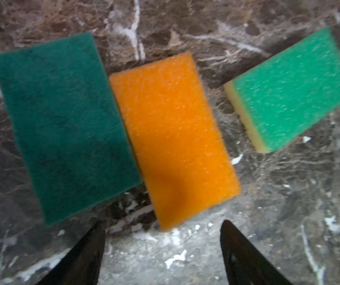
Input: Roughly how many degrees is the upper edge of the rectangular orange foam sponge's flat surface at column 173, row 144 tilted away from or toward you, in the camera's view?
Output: 3 deg away from me
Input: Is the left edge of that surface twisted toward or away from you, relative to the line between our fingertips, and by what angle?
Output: 7 deg toward me
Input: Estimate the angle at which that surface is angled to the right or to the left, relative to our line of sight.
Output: 12 deg to the right
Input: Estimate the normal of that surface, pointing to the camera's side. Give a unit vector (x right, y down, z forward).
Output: [0.19, -0.06, -0.98]
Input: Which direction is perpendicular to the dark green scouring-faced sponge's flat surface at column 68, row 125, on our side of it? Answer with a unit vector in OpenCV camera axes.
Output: [0.21, -0.08, -0.97]
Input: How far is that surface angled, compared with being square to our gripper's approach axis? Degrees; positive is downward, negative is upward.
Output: -33
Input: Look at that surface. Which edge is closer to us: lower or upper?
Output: the lower edge
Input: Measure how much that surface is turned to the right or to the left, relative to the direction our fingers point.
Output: 10 deg to the right
